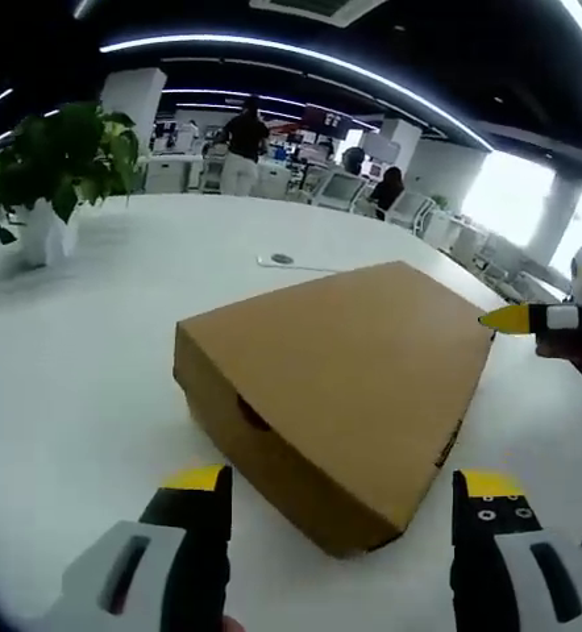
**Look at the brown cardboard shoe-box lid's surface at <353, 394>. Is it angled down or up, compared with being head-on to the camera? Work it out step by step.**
Normal (right, down, forward): [0.18, -0.81, -0.56]
Result: Up.

